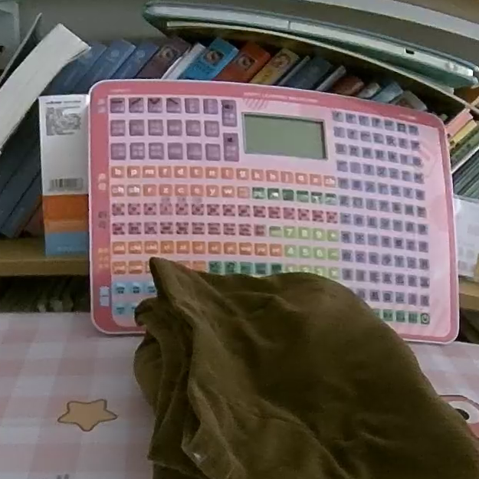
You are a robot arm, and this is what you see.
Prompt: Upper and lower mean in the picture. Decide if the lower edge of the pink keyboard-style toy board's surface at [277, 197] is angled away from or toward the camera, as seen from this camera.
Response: toward

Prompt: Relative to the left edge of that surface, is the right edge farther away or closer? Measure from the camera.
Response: farther away

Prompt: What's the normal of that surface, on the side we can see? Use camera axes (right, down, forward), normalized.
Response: (0.20, -0.18, -0.96)

